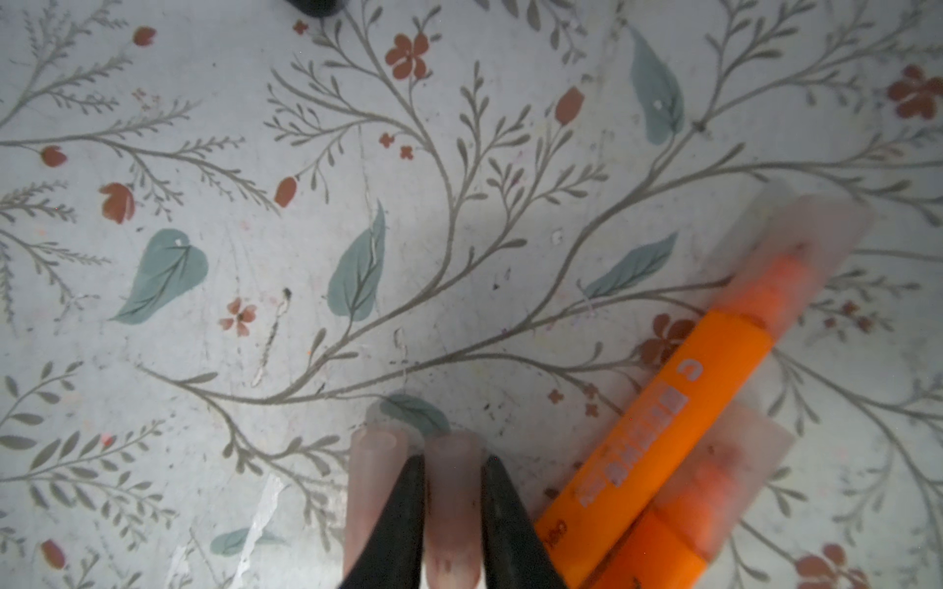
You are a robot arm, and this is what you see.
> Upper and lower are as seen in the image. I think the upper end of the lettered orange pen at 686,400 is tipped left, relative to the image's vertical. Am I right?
No
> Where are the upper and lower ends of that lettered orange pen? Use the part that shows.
844,200 and 553,566
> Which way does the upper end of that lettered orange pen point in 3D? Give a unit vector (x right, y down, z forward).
(0.62, -0.78, -0.03)
